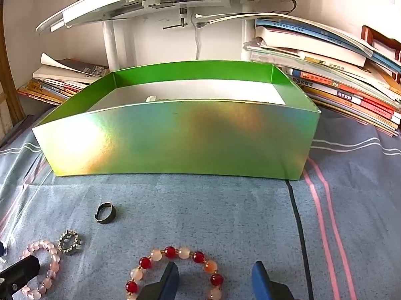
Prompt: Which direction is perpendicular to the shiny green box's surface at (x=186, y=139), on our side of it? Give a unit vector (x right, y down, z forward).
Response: (-0.12, 0.57, -0.81)

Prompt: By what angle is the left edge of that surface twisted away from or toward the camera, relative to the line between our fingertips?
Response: Away by 4°

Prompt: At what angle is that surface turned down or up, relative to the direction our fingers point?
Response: Down by 39°

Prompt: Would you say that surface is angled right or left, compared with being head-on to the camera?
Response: Left

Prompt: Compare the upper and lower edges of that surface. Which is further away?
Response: Lower

